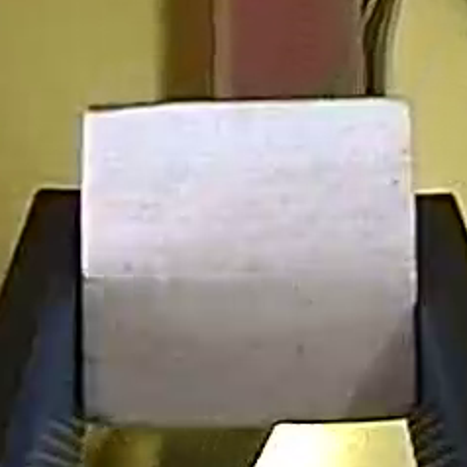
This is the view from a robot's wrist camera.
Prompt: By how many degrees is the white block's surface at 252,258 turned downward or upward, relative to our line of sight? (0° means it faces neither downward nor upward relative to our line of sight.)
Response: 0 degrees

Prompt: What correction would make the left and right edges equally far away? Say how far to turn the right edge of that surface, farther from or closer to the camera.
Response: 0 degrees

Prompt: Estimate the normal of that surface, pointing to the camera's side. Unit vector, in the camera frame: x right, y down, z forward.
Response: [-0.02, -0.02, -1.00]

